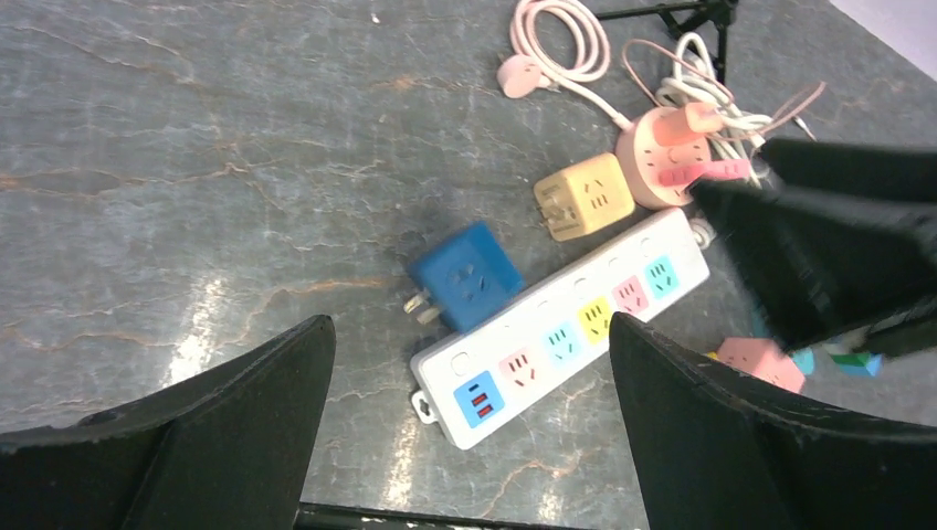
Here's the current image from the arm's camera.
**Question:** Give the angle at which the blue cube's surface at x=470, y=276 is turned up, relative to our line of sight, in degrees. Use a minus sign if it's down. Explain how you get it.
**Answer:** Normal (right, down, forward): x=0.36, y=-0.05, z=-0.93
Result: 2

